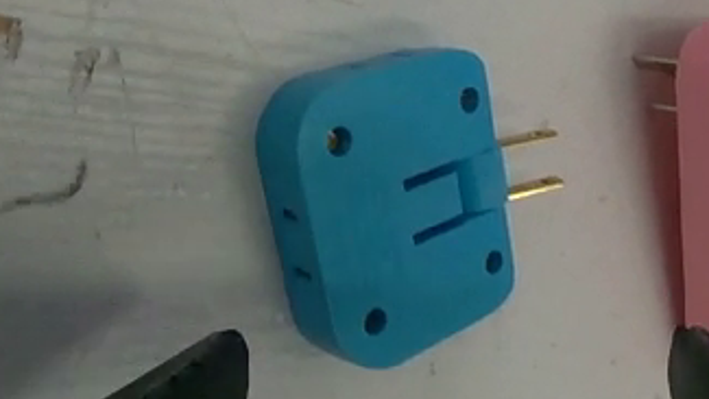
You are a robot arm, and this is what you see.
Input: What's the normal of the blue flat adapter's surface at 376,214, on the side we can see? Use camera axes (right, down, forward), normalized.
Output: x=0.57, y=0.14, z=-0.81
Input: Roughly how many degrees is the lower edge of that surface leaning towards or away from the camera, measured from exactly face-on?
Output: 11 deg away from the camera
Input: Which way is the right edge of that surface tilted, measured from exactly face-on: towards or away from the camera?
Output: away from the camera
